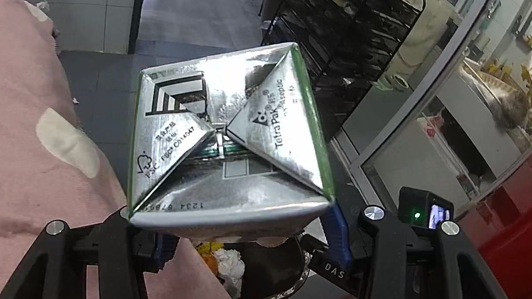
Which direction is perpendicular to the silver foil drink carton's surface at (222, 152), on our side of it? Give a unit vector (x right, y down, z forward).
x=-0.06, y=-0.34, z=-0.94

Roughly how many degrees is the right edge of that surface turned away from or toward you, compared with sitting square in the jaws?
6° toward

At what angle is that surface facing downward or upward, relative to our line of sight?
20° up

